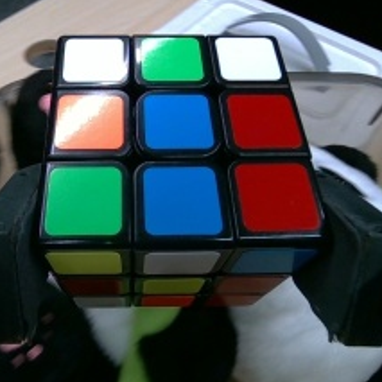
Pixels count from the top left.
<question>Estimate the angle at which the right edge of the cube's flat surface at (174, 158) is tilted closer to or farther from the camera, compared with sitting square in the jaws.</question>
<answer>0 degrees</answer>
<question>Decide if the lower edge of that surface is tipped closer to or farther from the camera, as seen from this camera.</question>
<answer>closer to the camera</answer>
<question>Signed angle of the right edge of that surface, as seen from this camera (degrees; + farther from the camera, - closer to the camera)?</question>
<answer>5</answer>
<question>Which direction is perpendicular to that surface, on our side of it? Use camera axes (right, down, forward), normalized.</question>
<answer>x=0.12, y=-0.43, z=-0.90</answer>
